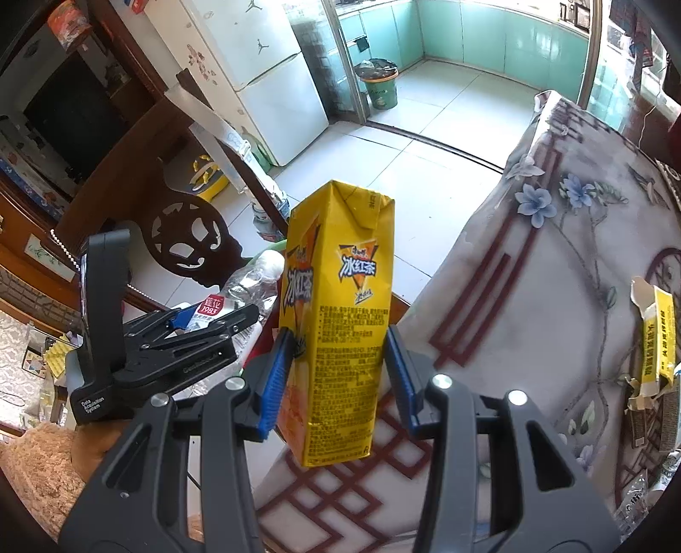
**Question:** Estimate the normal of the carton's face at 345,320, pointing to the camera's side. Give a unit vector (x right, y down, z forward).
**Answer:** (0.38, -0.04, -0.92)

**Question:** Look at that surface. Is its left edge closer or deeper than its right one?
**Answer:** Closer

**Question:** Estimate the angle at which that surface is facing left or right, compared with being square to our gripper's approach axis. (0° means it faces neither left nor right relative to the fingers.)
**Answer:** 23 deg right

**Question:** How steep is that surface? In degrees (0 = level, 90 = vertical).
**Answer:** 44 deg

